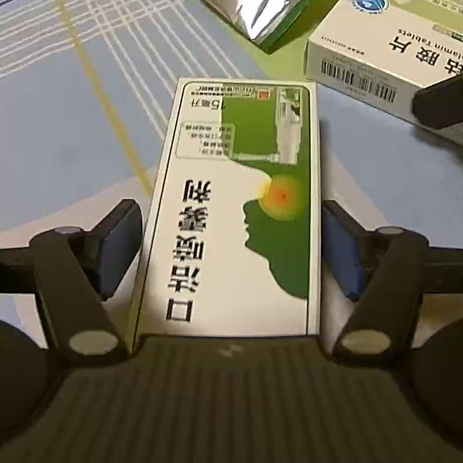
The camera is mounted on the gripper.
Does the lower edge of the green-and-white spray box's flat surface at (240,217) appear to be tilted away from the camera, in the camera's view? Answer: nope
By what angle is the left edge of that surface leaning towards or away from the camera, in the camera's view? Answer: away from the camera by 1 degree
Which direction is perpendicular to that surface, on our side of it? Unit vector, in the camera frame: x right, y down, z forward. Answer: x=-0.03, y=-0.40, z=-0.91
